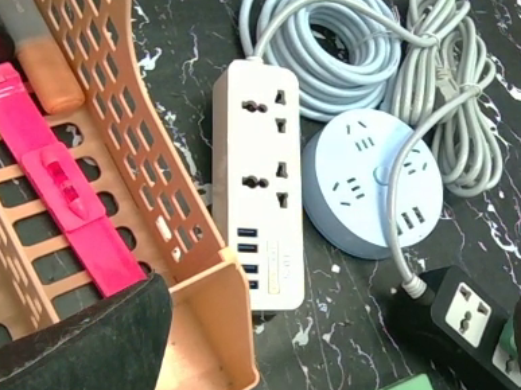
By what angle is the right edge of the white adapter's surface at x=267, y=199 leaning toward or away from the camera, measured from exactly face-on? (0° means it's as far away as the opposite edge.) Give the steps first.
Normal (right, down, forward): [0.34, -0.24, -0.91]
Result: Away from the camera by 21°.
